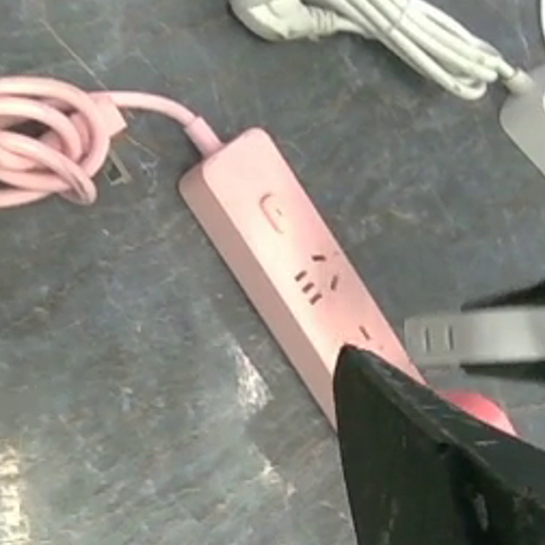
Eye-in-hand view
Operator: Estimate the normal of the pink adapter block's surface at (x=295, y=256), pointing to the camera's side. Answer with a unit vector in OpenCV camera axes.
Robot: x=0.58, y=-0.16, z=-0.80
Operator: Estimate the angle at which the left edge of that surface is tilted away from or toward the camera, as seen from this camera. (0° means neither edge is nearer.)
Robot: toward by 37°
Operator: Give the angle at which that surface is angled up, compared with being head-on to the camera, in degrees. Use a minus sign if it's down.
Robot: 13
